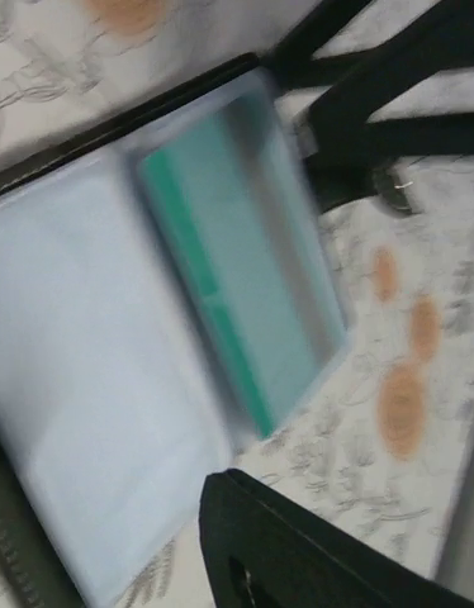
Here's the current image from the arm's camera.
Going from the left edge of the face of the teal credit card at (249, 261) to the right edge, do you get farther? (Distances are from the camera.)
Yes.
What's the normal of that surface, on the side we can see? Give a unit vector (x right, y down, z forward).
[0.83, -0.07, -0.56]
